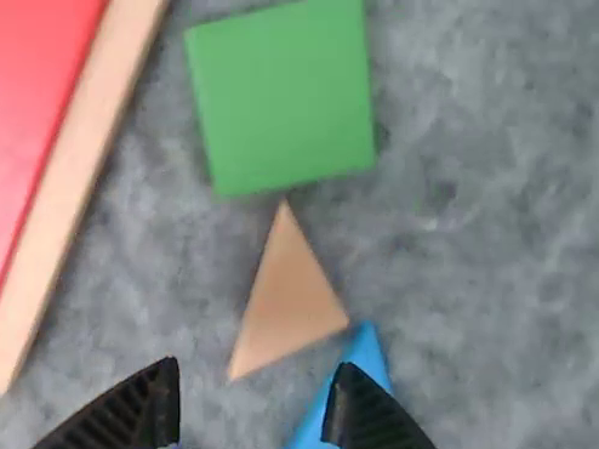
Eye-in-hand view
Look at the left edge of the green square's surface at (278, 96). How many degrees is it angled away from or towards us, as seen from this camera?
Towards by 7 degrees.

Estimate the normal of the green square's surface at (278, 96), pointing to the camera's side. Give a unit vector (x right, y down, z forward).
(0.15, 0.25, -0.96)

